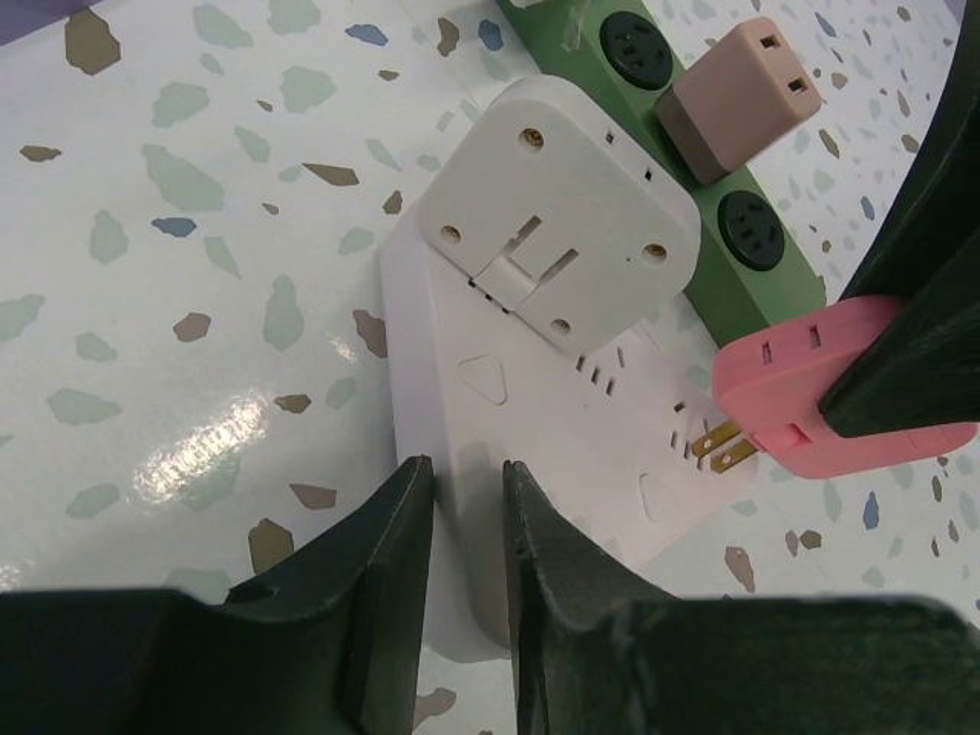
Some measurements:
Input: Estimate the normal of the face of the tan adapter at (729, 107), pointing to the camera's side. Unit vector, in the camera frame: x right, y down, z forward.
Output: x=-0.68, y=0.47, z=-0.56
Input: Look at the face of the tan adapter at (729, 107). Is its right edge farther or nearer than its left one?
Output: nearer
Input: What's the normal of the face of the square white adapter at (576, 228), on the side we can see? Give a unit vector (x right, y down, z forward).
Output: x=-0.31, y=0.70, z=-0.64
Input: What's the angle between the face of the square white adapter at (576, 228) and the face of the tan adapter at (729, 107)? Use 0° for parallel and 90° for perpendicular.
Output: 25 degrees
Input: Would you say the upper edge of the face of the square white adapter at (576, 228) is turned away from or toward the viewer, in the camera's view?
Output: toward
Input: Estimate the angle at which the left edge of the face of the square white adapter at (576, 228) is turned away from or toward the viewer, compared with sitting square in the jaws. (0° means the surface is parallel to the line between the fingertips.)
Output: 18 degrees away
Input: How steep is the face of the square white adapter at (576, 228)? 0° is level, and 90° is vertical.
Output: 76 degrees
